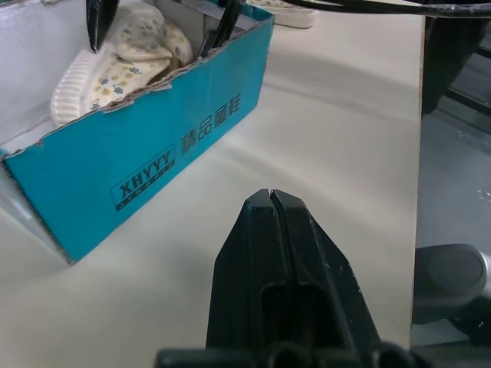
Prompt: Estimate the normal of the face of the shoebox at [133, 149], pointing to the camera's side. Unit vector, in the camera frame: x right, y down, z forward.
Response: (0.84, 0.48, -0.26)

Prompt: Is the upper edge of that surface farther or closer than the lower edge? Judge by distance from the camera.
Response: Closer

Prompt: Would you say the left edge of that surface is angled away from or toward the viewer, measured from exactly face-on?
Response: Toward

